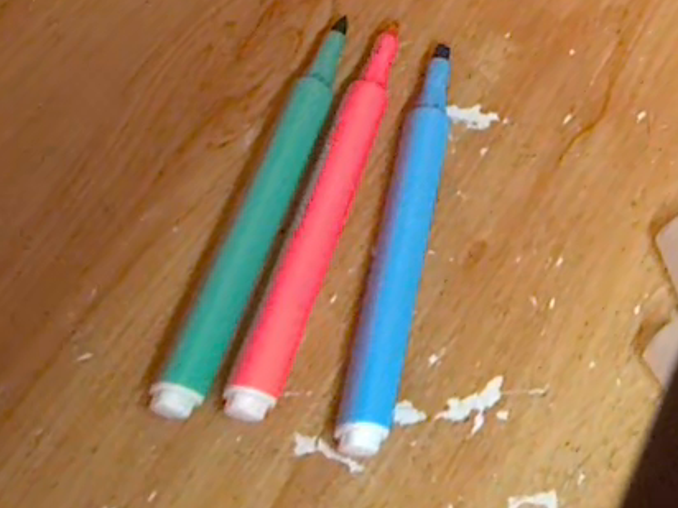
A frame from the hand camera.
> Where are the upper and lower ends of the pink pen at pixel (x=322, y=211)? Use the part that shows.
(x=391, y=29) and (x=243, y=422)
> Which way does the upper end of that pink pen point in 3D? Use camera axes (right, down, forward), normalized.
(0.28, -0.91, 0.30)
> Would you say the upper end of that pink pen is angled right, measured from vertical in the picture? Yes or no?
Yes
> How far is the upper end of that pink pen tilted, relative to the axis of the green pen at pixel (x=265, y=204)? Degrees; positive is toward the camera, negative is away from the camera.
-2
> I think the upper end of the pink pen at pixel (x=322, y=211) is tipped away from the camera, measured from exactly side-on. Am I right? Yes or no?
Yes
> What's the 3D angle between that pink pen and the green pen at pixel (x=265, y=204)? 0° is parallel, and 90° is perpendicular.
2°
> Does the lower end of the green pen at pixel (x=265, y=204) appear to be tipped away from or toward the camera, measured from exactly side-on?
Toward the camera
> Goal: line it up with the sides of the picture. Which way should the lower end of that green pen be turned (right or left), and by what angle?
Turn it 23° right
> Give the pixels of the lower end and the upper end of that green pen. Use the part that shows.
(x=172, y=420) and (x=345, y=20)
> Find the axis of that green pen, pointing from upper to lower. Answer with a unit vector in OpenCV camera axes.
(-0.31, 0.92, -0.26)
